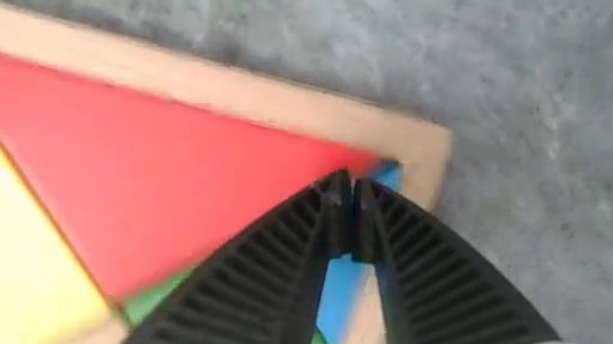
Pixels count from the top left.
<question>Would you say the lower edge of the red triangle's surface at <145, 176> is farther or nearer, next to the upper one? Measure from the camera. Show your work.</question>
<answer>Normal (right, down, forward): x=-0.05, y=0.29, z=-0.96
Result: Farther</answer>
